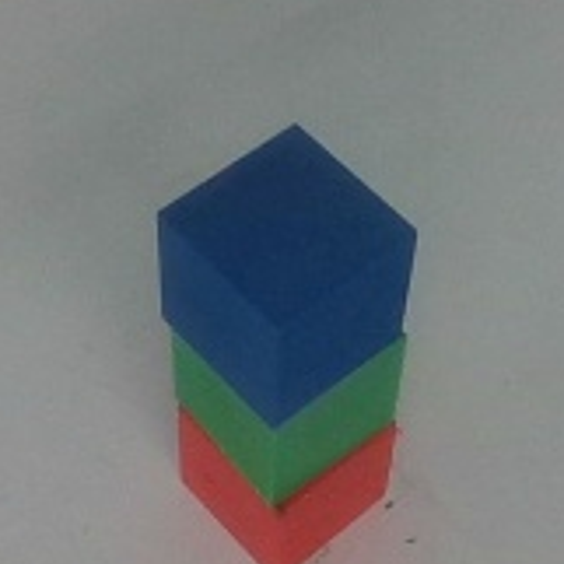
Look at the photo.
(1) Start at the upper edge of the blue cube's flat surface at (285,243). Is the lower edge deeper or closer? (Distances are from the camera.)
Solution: Closer.
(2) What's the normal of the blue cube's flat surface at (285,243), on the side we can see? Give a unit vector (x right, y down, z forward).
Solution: [-0.04, -0.58, -0.81]
